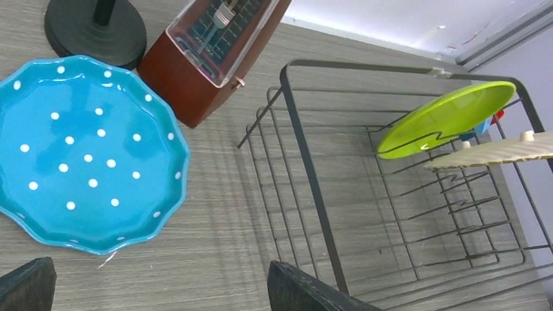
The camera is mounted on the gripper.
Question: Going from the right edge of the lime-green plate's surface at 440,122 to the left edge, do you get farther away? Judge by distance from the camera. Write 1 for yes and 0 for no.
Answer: 0

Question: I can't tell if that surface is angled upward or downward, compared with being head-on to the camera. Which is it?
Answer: down

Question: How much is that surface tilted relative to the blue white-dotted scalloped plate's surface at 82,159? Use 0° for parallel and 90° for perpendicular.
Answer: 77°

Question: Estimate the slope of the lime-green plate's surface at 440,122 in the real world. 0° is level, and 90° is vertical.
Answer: 78°

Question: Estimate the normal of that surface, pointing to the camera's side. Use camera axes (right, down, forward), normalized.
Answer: [0.31, 0.81, -0.50]

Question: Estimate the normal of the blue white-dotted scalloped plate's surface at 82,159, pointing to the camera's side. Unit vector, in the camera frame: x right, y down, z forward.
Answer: [0.57, -0.40, -0.72]

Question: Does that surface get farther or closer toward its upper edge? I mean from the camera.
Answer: farther

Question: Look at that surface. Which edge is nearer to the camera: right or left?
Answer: left

